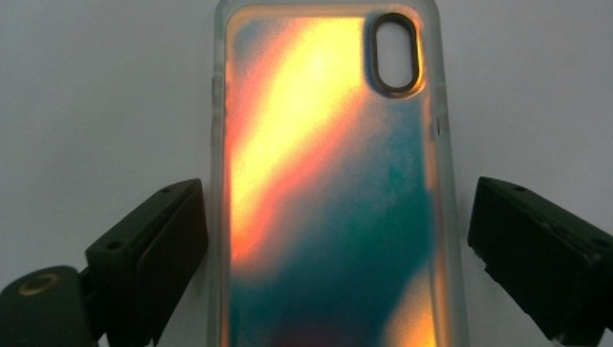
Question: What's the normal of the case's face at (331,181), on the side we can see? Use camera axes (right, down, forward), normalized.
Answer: x=0.05, y=-0.13, z=-0.99

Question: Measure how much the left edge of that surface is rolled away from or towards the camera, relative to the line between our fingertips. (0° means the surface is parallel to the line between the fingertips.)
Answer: towards by 3°

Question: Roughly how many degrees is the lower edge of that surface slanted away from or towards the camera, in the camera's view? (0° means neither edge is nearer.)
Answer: towards by 6°

